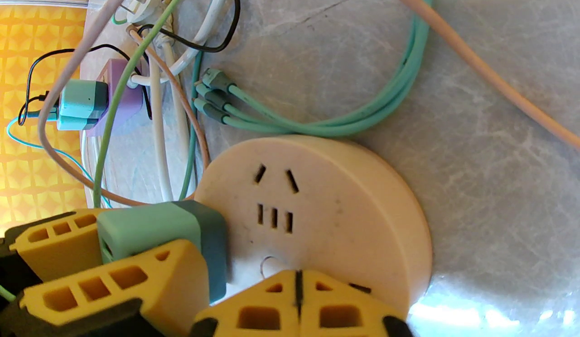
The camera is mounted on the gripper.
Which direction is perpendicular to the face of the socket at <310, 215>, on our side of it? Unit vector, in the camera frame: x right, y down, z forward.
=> (-0.62, 0.12, -0.78)
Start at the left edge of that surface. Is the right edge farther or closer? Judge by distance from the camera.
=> closer
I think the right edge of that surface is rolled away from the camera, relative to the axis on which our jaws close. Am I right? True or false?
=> false
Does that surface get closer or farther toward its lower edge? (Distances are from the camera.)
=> farther
